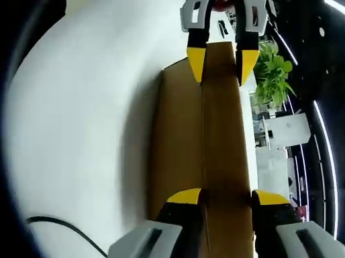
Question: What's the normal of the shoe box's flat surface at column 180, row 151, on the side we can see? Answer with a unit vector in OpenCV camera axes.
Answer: (-0.71, -0.34, -0.61)

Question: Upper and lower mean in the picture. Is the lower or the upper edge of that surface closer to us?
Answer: Lower

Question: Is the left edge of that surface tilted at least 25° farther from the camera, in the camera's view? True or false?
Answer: True

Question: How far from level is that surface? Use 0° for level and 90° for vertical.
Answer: 86°

